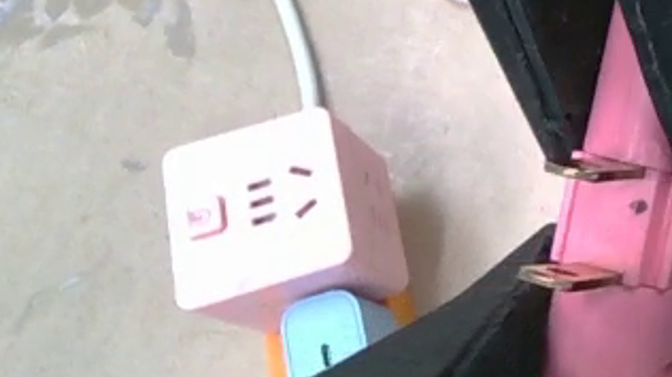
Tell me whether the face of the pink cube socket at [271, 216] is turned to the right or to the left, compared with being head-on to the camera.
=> left
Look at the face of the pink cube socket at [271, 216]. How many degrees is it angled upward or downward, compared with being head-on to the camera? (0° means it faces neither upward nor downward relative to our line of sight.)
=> up by 15°
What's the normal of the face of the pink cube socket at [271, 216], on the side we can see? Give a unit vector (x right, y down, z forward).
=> (-0.35, -0.26, -0.90)
